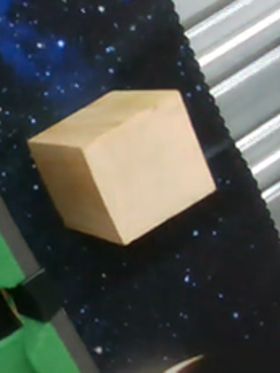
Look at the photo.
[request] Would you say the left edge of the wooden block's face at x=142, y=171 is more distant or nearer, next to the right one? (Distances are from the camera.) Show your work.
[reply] Normal (right, down, forward): (0.55, 0.11, -0.83)
Result: Nearer
